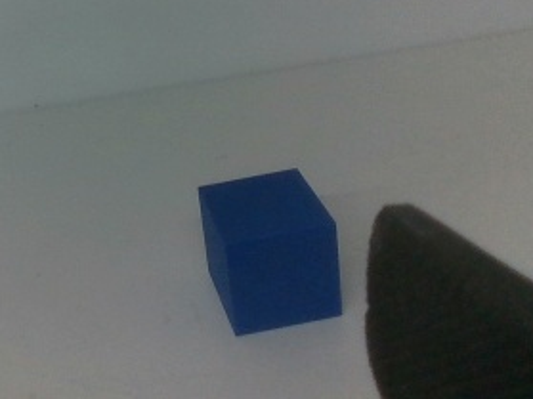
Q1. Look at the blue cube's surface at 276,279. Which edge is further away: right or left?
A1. Right

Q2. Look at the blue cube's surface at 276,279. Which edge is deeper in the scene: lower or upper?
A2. Lower

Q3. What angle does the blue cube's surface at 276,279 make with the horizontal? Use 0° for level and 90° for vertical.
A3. 88 degrees

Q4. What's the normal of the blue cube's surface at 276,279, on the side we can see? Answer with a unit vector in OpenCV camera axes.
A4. (0.28, 0.55, -0.79)

